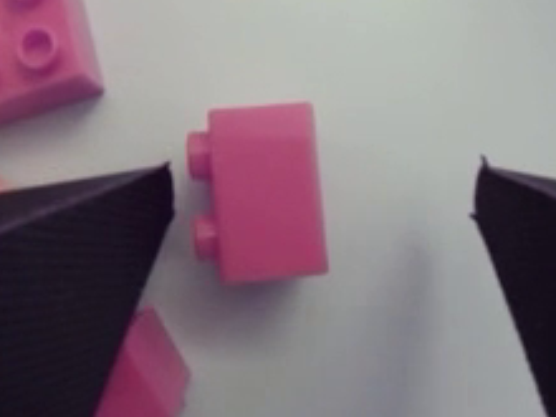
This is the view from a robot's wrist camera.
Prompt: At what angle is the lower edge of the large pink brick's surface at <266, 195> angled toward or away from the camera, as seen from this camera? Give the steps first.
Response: Normal (right, down, forward): x=0.02, y=0.03, z=-1.00
Result: 0 deg

